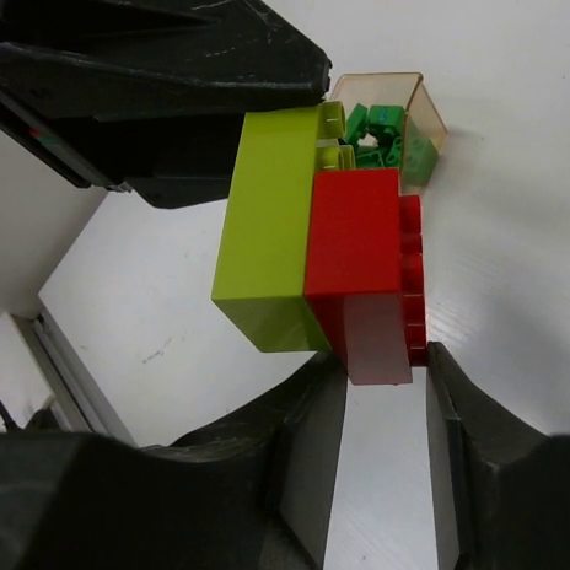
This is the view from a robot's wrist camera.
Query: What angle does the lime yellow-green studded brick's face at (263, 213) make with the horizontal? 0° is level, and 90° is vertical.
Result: 19°.
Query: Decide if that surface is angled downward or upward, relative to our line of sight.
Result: Upward.
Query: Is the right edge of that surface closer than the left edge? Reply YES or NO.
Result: YES
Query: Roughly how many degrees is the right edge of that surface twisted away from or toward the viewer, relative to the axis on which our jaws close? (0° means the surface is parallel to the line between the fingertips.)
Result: 7° toward the viewer.
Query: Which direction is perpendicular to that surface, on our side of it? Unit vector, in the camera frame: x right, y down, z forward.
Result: x=-0.33, y=-0.43, z=-0.84
